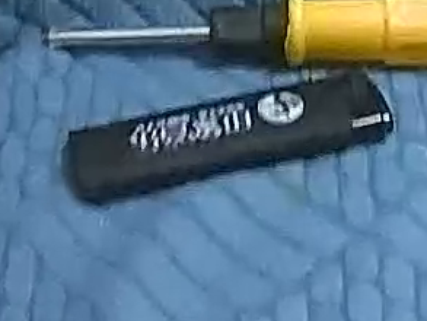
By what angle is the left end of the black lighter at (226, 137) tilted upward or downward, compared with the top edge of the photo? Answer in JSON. {"direction": "down", "degrees": 12}
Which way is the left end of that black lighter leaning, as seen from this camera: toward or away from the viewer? toward
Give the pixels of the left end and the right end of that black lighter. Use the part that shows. (62, 173) and (391, 102)
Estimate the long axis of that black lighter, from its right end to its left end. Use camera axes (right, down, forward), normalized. [-0.96, 0.21, -0.17]
